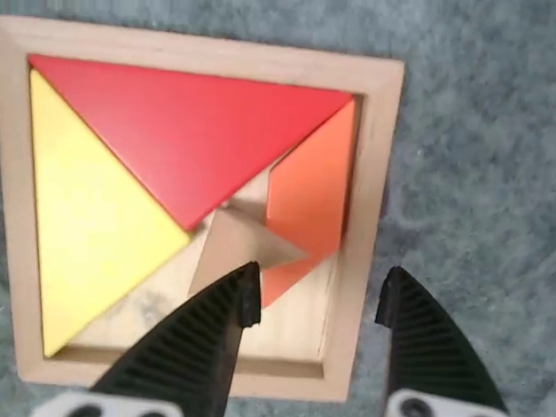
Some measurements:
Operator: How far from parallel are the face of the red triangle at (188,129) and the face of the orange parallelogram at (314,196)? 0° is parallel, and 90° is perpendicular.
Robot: 2 degrees.
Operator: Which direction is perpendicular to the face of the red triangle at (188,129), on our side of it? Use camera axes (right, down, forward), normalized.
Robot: x=0.01, y=0.22, z=-0.97
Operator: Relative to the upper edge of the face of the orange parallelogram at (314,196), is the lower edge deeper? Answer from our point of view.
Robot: Yes.
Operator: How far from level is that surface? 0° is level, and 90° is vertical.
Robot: 4 degrees.
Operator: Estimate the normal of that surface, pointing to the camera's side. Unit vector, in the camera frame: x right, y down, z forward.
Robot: x=-0.01, y=0.25, z=-0.97
